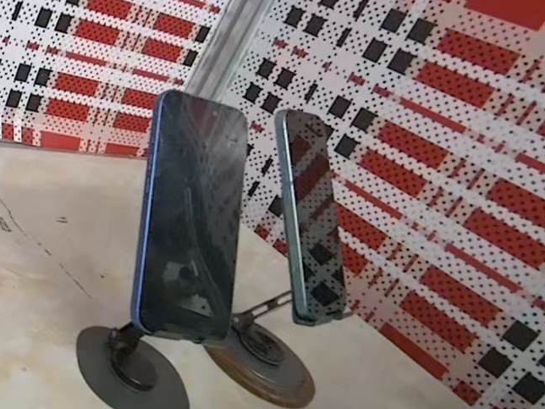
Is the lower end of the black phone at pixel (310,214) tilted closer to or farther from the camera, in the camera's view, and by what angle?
4 degrees closer
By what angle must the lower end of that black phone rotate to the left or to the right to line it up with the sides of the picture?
Turn it 6 degrees left
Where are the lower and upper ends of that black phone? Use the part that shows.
(321,325) and (299,107)
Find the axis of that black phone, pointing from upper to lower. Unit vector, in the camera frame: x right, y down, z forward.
[0.08, 0.99, -0.08]
